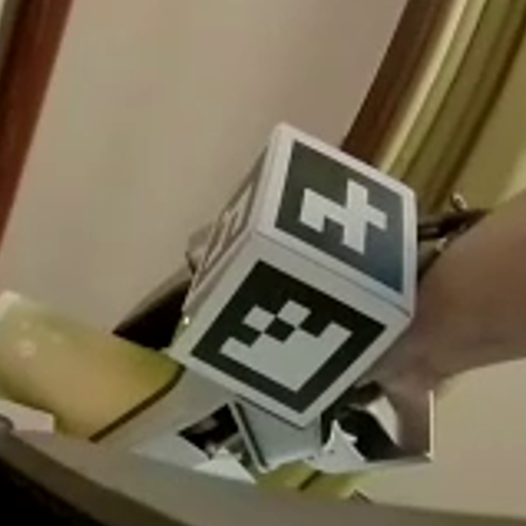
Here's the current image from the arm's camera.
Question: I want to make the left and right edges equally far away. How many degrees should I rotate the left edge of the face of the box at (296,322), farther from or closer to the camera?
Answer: Turn it closer to the camera by 3°.

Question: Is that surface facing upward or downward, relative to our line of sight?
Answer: Down.

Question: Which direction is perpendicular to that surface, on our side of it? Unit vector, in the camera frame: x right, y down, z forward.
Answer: x=-0.07, y=0.59, z=-0.80

